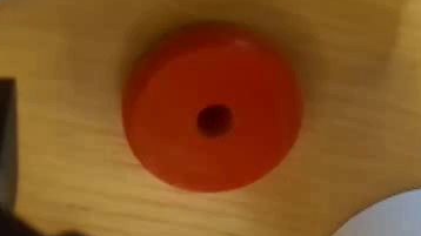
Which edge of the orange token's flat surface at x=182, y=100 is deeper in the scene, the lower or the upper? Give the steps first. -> Normal (right, down, forward): x=0.17, y=0.51, z=-0.84
Result: Lower.
